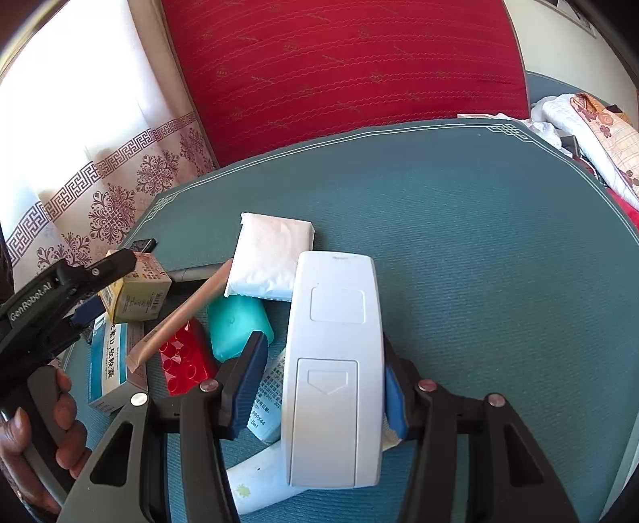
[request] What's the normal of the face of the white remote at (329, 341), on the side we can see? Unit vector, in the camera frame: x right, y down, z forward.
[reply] x=-0.03, y=-0.71, z=-0.71
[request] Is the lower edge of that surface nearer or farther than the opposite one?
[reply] nearer
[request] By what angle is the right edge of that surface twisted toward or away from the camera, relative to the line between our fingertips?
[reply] 2° toward
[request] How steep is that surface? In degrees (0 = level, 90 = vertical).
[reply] 13°
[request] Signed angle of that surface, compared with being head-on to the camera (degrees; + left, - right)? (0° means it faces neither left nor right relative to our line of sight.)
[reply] 0
